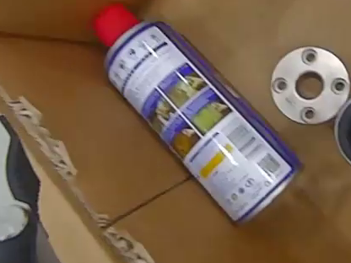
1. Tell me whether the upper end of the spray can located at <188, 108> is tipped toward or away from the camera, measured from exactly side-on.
Away.
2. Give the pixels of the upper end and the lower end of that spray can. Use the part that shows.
<102, 12> and <271, 201>
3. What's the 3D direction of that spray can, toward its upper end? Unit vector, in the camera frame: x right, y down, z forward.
[-0.63, -0.73, 0.26]
